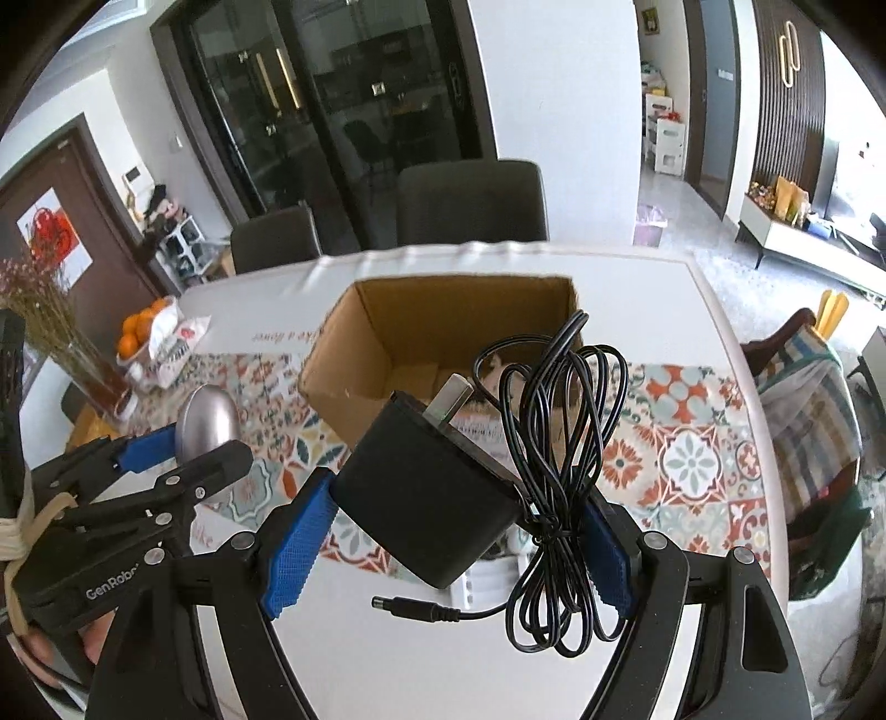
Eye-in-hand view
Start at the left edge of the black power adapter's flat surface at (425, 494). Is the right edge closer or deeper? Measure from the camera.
Closer
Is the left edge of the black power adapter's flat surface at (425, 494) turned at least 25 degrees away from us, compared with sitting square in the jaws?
No
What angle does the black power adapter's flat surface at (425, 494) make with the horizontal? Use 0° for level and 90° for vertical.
36 degrees
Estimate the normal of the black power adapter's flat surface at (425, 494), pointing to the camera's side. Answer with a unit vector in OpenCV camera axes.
(-0.26, -0.07, -0.96)
